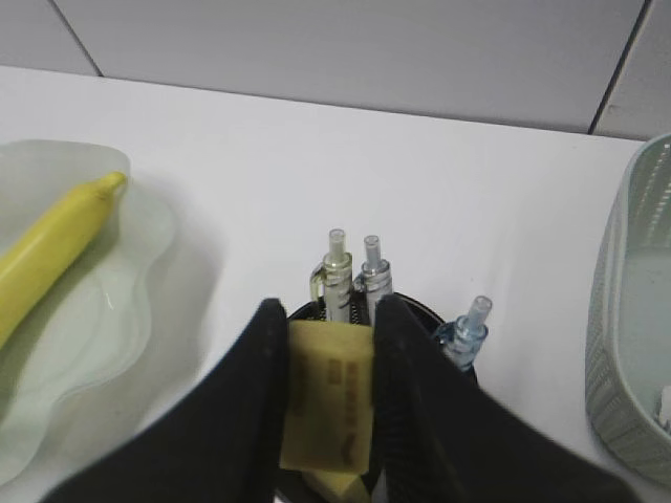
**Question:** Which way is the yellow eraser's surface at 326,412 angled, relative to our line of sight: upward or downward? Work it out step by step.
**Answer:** Normal (right, down, forward): (-0.08, 0.18, -0.98)
Result: Downward.

